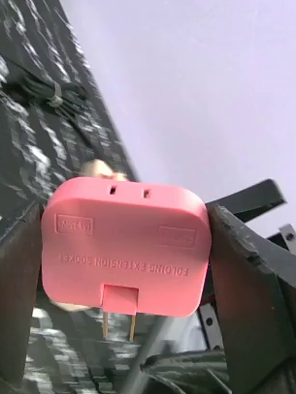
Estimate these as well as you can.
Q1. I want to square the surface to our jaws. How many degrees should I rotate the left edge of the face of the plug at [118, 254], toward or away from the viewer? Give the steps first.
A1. Normal (right, down, forward): (-0.03, 0.43, -0.90)
Line between the fingertips: (1.00, 0.01, 0.05)
Result: turn it 4 degrees toward the viewer

